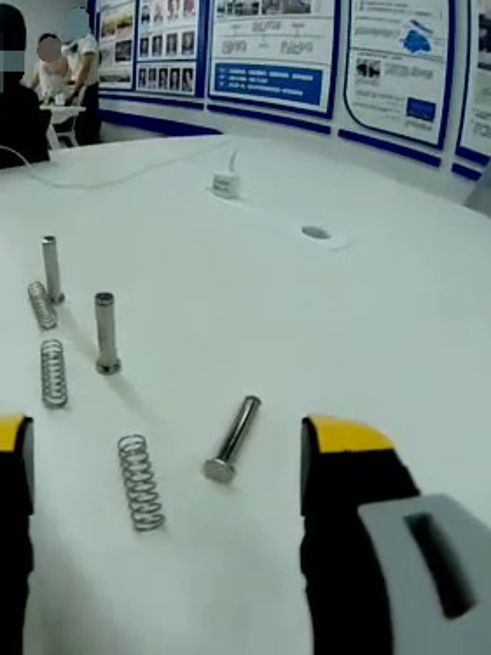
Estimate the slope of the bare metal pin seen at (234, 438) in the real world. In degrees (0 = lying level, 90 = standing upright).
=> 5 deg
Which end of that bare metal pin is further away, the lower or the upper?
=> upper
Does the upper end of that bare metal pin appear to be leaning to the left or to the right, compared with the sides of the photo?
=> right
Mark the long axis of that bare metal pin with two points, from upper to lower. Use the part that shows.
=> (254, 395) and (213, 480)
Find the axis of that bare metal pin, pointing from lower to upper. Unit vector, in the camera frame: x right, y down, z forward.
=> [0.27, -0.48, 0.83]
